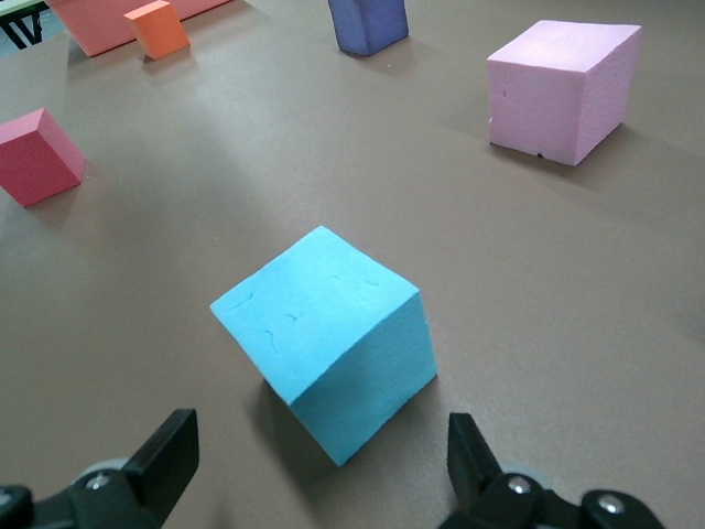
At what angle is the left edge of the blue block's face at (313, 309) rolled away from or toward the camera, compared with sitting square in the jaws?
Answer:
13° away from the camera
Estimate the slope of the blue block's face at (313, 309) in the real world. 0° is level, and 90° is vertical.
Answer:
0°
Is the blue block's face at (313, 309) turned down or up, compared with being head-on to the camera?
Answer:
Up
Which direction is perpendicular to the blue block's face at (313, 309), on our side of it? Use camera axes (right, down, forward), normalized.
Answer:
(-0.24, -0.67, -0.70)
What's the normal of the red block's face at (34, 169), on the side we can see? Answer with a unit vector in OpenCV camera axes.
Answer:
(0.38, 0.59, -0.72)
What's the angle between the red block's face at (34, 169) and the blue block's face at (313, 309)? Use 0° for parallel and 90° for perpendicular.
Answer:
89°
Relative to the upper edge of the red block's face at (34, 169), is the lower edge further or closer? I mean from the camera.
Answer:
Further
